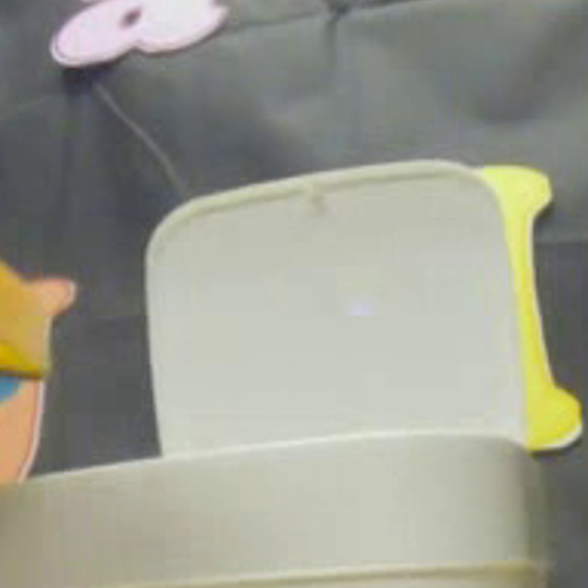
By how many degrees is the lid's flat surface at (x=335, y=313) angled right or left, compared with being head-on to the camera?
17 degrees left
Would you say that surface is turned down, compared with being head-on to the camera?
no
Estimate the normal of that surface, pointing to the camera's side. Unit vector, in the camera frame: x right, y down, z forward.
[-0.32, -0.31, -0.90]
